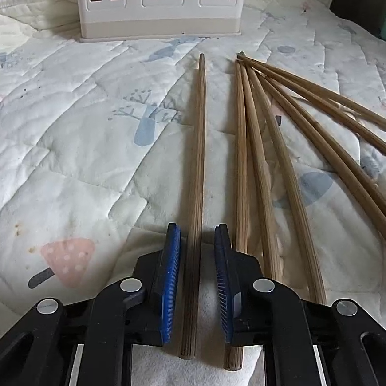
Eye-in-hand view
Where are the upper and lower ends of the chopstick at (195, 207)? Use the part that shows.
(203, 53) and (188, 359)

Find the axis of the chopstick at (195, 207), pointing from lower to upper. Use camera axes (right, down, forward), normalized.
[0.05, -0.81, 0.58]

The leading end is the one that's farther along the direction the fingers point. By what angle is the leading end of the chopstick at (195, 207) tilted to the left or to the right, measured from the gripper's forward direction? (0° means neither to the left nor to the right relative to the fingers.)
3 deg right

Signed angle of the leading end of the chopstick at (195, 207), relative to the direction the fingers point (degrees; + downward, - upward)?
-33

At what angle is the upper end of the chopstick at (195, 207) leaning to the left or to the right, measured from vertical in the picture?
3 deg right

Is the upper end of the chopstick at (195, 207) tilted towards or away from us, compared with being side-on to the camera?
away

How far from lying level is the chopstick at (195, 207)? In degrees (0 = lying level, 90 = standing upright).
0 deg

